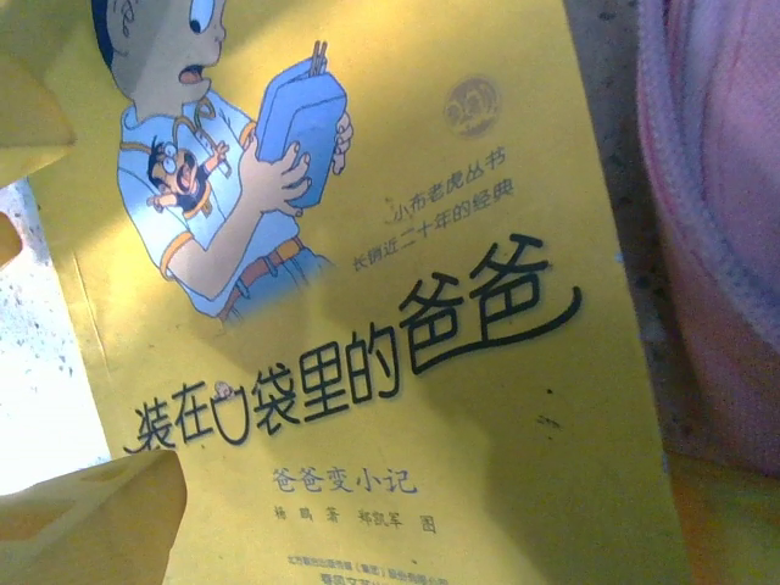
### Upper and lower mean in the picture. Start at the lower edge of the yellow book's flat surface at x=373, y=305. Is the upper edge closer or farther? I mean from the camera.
closer

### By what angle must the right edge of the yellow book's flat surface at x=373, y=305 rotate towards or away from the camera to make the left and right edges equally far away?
turn it 30° away from the camera

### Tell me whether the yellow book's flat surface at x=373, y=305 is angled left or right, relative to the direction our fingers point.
left

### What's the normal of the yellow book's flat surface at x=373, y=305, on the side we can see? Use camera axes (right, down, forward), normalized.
(-0.46, 0.12, -0.88)

